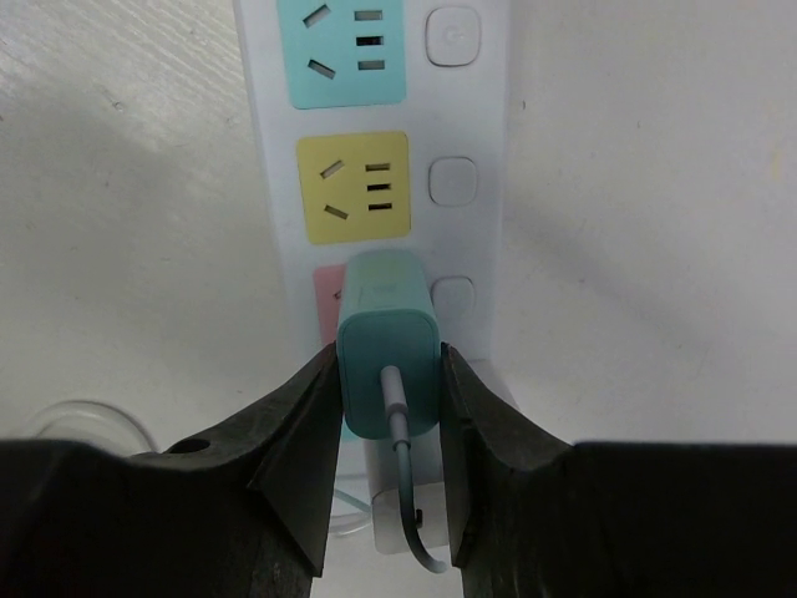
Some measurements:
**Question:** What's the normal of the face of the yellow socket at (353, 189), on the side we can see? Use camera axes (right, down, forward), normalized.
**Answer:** x=0.11, y=0.41, z=-0.91

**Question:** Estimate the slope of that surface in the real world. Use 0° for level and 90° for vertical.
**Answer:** 3°

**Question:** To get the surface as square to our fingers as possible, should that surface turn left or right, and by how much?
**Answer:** turn it 9° left

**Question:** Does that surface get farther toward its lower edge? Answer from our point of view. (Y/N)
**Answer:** Y

